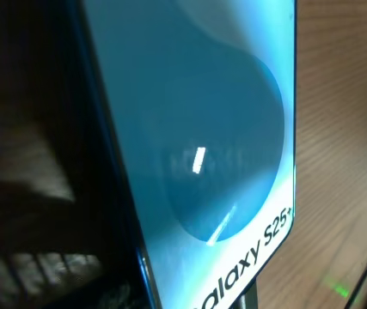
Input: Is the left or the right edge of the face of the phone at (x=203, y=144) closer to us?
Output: The left edge
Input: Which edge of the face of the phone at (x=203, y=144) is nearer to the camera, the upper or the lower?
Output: The upper edge
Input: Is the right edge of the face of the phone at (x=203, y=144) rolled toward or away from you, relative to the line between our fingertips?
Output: Away from me
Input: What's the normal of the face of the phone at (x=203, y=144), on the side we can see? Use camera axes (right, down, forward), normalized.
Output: (0.56, 0.19, -0.81)
